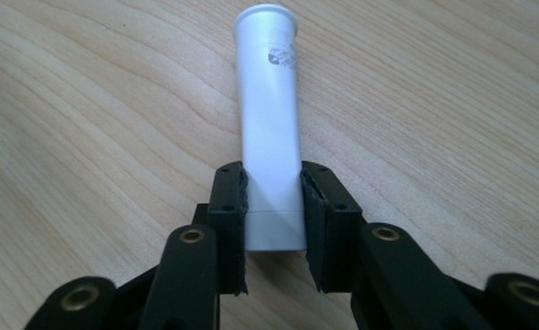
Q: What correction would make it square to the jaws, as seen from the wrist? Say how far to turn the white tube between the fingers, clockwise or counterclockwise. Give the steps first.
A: Ends: upper (265, 4); lower (276, 250)
Axis, lower to upper (right, down, forward): [-0.04, -0.97, 0.23]
Fingers: [-0.08, -0.31, 0.95]
Result: Turn it clockwise by 2 deg.
